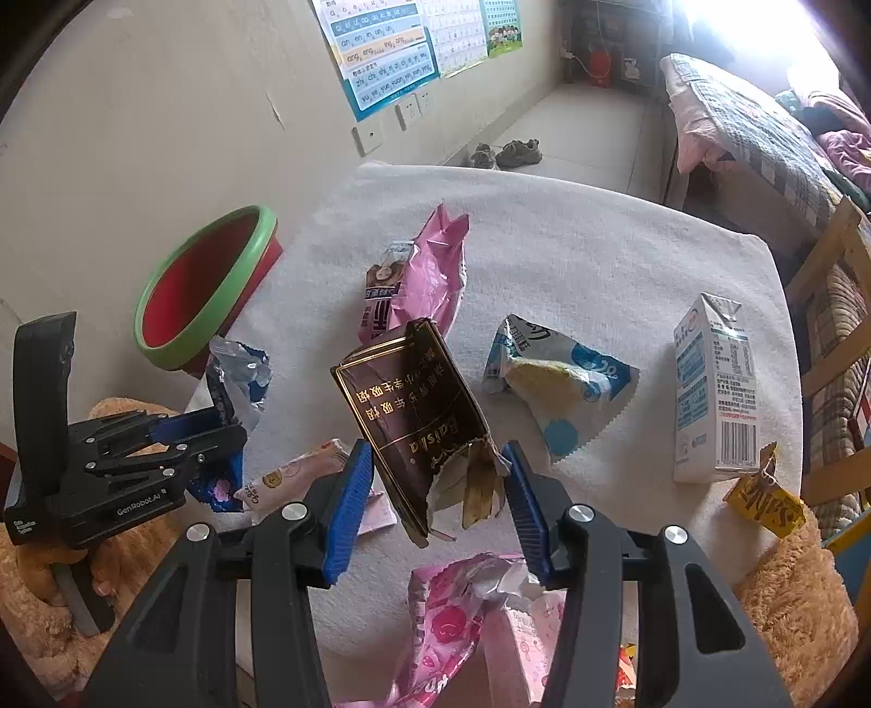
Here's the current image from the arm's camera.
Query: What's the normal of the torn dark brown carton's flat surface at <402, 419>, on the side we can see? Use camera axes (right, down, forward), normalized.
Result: (0.26, -0.26, -0.93)
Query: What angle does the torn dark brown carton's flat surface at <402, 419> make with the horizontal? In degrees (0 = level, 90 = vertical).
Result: 29°
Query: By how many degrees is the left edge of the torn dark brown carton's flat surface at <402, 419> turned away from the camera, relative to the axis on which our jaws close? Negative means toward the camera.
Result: -15
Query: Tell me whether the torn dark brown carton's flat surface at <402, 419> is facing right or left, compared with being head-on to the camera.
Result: right
